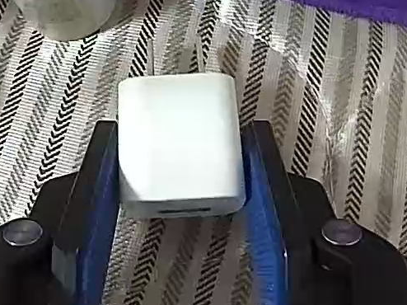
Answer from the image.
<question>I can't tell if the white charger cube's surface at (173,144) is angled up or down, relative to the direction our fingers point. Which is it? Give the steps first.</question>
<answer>Normal (right, down, forward): x=-0.05, y=-0.16, z=-0.99
Fingers: x=-0.03, y=-0.52, z=0.85
Result: up</answer>
